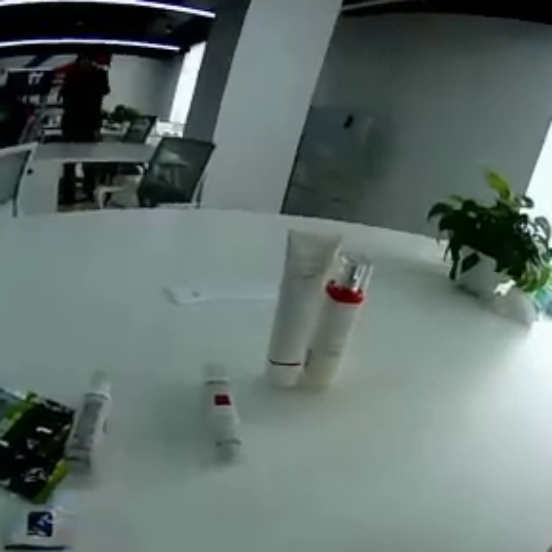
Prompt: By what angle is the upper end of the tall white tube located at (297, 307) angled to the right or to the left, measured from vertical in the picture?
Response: 13° right

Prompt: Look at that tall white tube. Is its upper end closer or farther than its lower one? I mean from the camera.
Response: Closer

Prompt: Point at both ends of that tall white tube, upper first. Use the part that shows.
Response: (316, 230) and (280, 385)

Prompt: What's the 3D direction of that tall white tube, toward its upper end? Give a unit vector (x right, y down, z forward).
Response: (0.18, -0.93, -0.32)

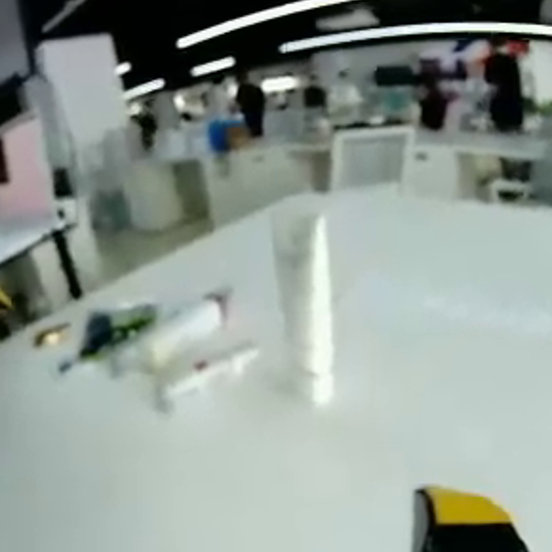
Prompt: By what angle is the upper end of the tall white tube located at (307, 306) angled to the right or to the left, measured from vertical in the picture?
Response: 4° left

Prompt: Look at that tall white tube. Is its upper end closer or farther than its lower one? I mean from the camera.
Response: Closer

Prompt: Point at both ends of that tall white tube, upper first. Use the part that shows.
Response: (297, 208) and (312, 405)

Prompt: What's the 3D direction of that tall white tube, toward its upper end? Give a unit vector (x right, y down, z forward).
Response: (-0.11, -0.93, -0.36)

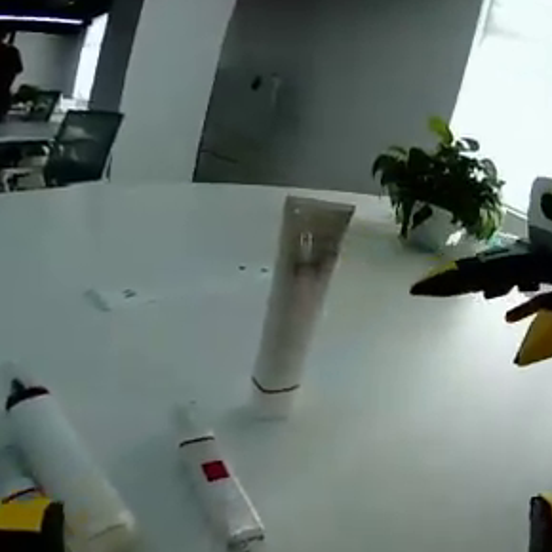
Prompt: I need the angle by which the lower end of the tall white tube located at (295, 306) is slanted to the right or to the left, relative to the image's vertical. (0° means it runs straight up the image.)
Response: 15° left

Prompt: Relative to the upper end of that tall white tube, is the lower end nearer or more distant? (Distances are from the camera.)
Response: More distant

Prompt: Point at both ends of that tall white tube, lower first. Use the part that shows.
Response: (266, 415) and (324, 198)

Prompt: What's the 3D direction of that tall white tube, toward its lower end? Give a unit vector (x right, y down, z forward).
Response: (-0.22, 0.92, 0.34)

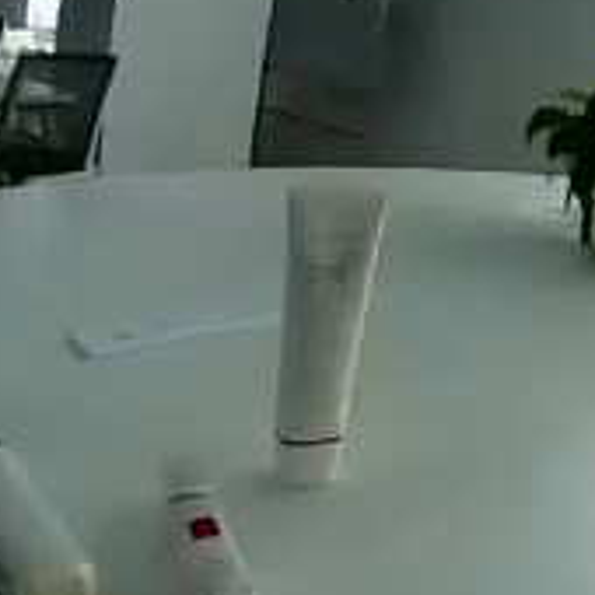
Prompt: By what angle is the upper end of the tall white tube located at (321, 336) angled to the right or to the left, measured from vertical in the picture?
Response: 7° right

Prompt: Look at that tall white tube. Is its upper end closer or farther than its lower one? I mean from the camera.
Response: Closer

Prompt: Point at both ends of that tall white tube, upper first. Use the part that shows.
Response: (340, 188) and (305, 485)

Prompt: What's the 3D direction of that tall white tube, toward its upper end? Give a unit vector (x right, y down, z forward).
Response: (0.09, -0.94, -0.32)

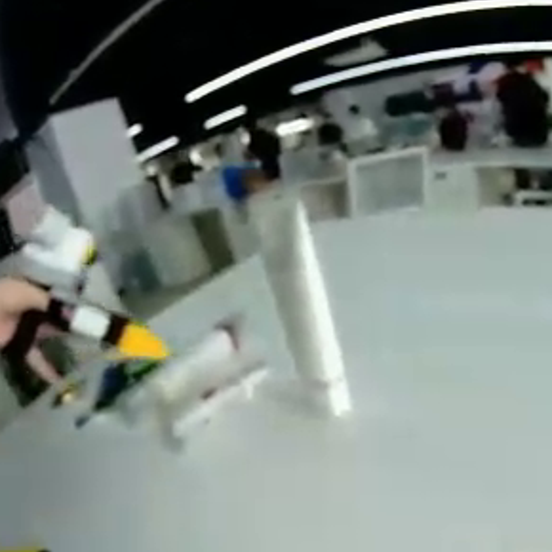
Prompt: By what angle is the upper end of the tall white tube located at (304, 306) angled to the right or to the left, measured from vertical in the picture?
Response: 16° left

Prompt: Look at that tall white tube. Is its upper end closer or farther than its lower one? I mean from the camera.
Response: Closer

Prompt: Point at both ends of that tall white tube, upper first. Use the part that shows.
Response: (270, 198) and (334, 416)

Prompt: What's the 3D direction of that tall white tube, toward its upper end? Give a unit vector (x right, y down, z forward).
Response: (-0.29, -0.93, -0.23)

